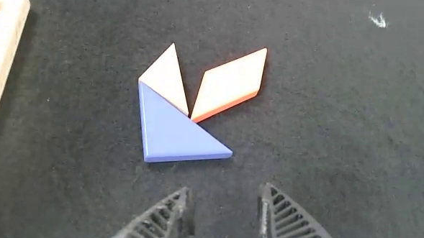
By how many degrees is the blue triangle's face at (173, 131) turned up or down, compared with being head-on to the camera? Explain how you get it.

Normal (right, down, forward): [0.22, -0.50, -0.84]
Result: 28 degrees up

